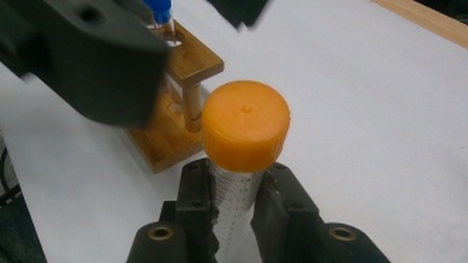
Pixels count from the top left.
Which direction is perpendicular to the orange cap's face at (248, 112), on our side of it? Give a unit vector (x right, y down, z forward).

[0.05, -0.59, -0.80]

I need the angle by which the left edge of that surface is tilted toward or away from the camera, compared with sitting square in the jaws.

away from the camera by 3 degrees

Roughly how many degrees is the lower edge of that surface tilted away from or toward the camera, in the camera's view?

toward the camera by 40 degrees

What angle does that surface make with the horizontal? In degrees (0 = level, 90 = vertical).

6 degrees

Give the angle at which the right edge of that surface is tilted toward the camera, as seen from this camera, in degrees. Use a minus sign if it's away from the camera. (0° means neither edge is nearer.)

-6

